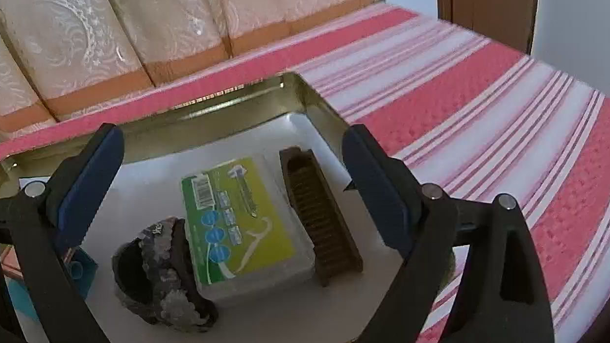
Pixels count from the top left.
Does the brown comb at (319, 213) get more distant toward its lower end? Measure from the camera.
no

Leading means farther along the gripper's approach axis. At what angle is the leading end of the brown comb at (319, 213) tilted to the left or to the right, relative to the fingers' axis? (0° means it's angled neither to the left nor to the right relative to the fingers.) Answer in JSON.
{"direction": "left", "degrees": 8}

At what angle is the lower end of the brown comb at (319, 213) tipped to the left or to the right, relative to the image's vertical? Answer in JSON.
{"direction": "right", "degrees": 24}

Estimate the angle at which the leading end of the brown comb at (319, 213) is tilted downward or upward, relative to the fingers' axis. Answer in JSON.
{"direction": "up", "degrees": 7}

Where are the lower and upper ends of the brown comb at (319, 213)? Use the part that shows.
(347, 278) and (289, 147)

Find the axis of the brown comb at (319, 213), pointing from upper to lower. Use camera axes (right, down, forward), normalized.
[0.33, 0.71, -0.62]

